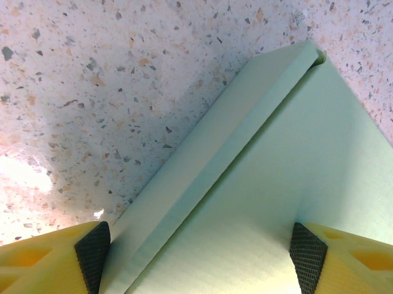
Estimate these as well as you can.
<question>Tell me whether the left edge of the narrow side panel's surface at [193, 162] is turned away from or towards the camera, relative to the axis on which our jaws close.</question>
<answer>away</answer>
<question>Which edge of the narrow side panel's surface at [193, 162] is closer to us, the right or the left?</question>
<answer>right</answer>
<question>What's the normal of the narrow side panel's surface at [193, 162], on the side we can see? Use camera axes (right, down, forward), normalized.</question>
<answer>(-0.73, -0.59, -0.35)</answer>
